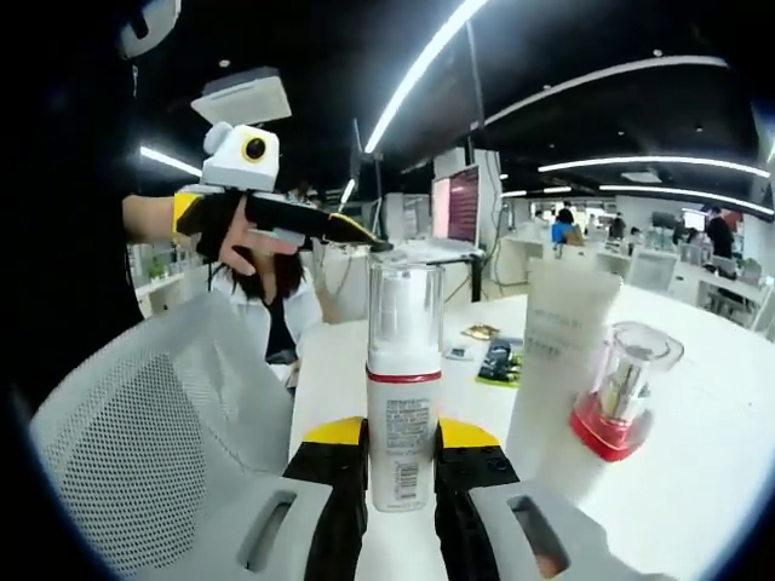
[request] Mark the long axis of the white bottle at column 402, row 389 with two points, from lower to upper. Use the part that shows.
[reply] column 402, row 512 and column 403, row 263
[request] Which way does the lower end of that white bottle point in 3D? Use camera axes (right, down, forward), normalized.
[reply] (0.00, 1.00, 0.02)
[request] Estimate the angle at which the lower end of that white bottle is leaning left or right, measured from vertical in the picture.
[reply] 0 degrees
